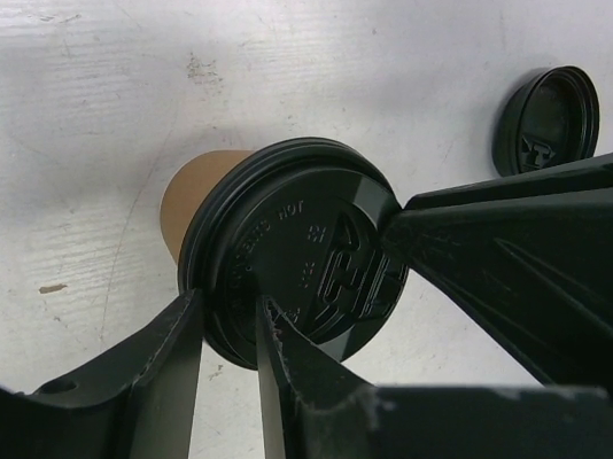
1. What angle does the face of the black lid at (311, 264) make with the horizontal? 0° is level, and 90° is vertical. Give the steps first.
Normal (right, down, forward): (0.50, 0.30, -0.81)
Up: (0.54, 0.27, -0.79)
Result: 3 degrees.
